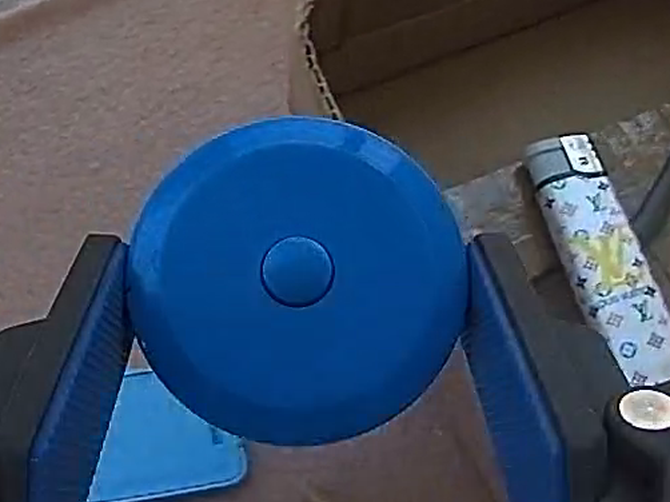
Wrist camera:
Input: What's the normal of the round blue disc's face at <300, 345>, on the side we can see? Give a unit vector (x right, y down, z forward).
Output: (0.03, -0.08, -1.00)
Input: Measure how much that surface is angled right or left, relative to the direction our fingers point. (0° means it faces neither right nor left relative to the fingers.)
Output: Left by 2 deg
